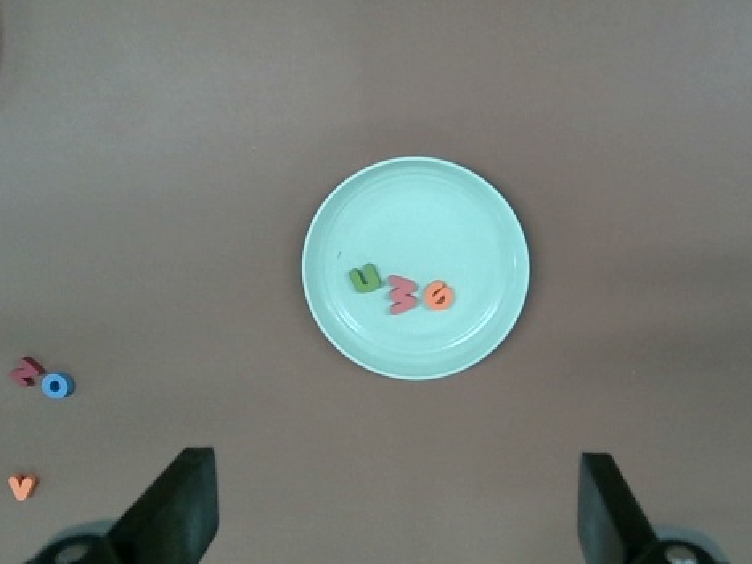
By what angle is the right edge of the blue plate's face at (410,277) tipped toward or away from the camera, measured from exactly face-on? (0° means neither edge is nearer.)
Toward the camera by 4°
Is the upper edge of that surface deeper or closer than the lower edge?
Closer
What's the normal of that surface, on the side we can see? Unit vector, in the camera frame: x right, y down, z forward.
[-0.12, 0.23, -0.97]
